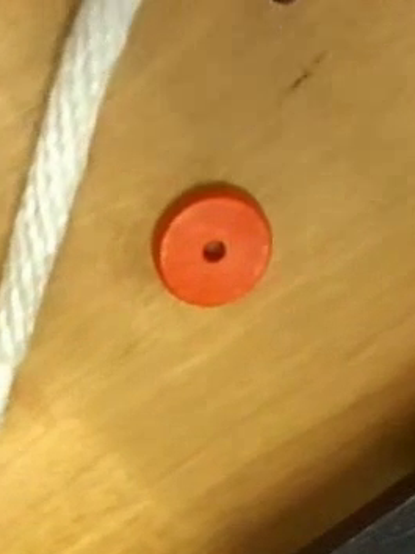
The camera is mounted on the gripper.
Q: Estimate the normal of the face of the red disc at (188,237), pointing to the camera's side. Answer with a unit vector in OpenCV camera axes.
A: (0.10, 0.30, -0.95)
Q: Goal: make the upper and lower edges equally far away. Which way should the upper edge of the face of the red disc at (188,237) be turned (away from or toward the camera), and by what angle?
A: Turn it 16 deg away from the camera
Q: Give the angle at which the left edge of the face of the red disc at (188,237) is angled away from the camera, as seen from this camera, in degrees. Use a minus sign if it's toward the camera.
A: -5
